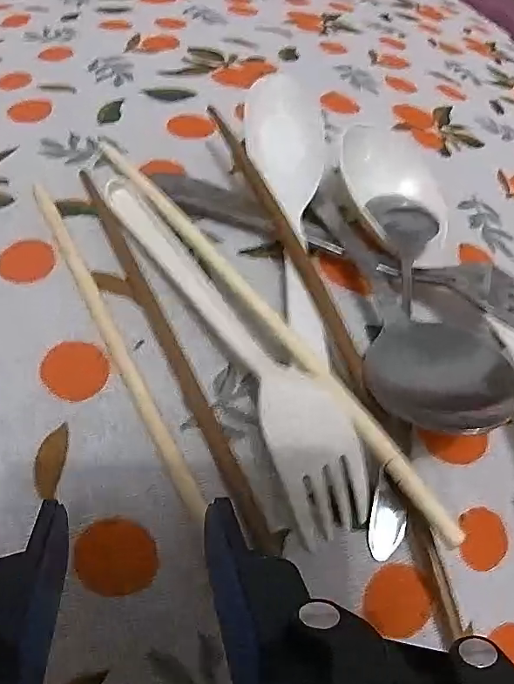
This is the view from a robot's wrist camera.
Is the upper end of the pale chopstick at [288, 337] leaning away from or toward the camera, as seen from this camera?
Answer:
away from the camera
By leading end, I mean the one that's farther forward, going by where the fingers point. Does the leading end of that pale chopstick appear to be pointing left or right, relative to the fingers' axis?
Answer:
left
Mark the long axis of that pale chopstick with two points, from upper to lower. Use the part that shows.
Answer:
[97, 144] and [458, 545]
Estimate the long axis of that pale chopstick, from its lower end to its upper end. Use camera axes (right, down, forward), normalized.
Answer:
[-0.57, -0.66, 0.48]
